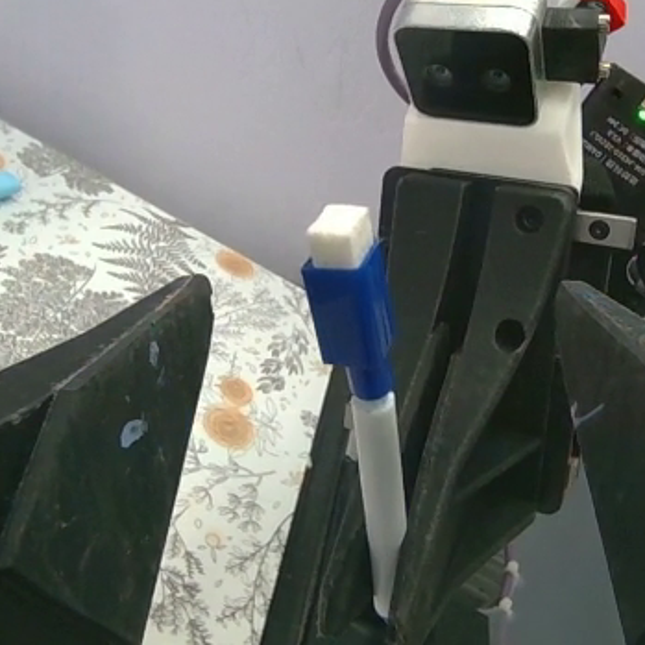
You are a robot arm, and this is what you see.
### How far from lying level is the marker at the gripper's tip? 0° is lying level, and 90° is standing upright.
53°.

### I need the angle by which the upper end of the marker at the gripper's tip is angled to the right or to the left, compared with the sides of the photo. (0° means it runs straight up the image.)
9° left.

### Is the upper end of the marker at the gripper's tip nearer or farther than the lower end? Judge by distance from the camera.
Nearer.

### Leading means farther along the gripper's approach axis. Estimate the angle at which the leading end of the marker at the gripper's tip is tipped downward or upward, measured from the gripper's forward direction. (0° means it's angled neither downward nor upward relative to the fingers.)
67° up.

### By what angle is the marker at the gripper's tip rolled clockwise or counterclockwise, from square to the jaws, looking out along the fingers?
7° CCW.

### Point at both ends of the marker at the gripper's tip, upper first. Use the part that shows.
(x=337, y=204) and (x=403, y=615)

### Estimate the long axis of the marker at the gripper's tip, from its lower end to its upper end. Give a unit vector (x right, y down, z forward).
[-0.16, -0.80, -0.58]

